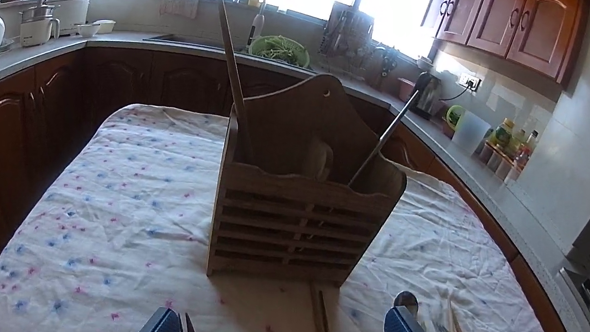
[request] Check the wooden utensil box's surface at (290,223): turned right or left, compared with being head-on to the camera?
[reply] Right
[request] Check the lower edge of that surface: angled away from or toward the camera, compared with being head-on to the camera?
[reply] Away from the camera
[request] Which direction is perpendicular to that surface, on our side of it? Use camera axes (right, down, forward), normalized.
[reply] (0.16, 0.50, -0.85)
